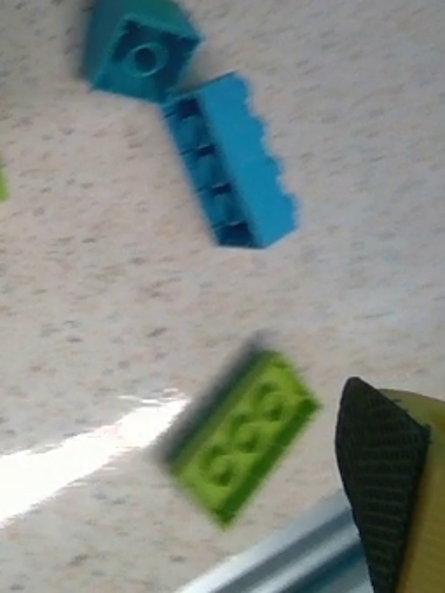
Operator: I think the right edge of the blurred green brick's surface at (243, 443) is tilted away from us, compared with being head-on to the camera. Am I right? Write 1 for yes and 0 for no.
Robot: 1
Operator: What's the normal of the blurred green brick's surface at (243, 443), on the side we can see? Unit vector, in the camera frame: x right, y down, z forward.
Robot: x=0.46, y=-0.01, z=-0.89
